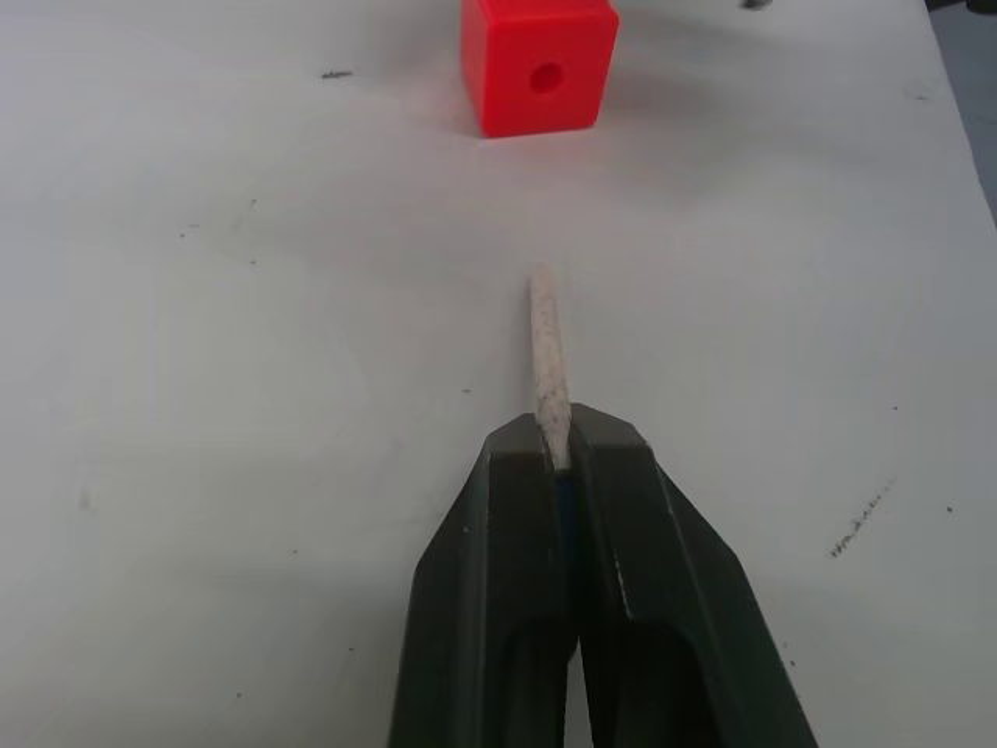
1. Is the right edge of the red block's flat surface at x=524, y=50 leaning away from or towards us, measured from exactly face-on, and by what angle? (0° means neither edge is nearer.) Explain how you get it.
Normal (right, down, forward): (0.19, 0.80, -0.57)
Result: away by 14°
